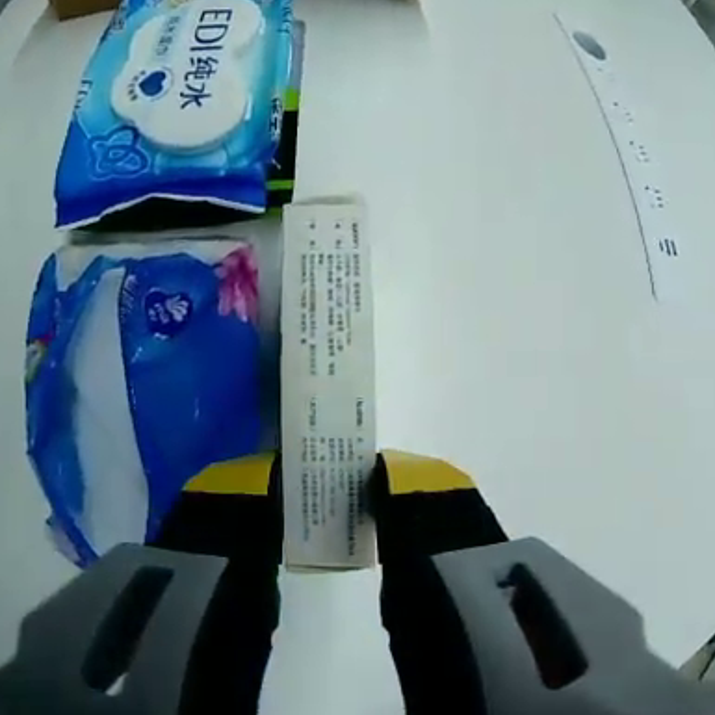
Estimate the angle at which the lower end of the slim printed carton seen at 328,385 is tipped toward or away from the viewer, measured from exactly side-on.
toward the viewer by 10°
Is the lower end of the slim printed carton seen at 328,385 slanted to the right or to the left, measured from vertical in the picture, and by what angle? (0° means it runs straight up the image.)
0°
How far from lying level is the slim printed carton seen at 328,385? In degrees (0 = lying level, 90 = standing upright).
8°
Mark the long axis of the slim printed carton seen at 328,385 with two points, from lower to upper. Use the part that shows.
328,571 and 328,197
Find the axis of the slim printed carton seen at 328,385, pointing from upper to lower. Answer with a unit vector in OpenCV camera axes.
x=0.02, y=0.98, z=-0.20
